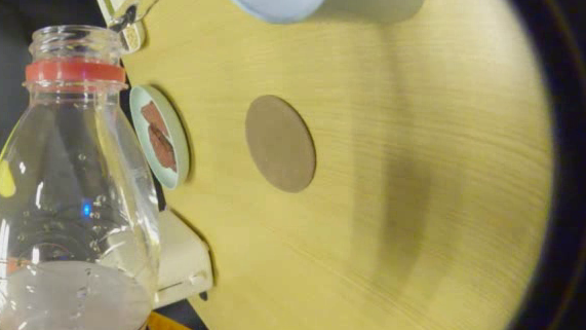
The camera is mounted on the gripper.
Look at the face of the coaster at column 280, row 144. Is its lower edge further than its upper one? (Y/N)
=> Y
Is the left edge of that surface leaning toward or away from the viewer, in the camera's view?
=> away
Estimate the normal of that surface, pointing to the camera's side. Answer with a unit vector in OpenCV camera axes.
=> [-0.71, 0.31, -0.64]
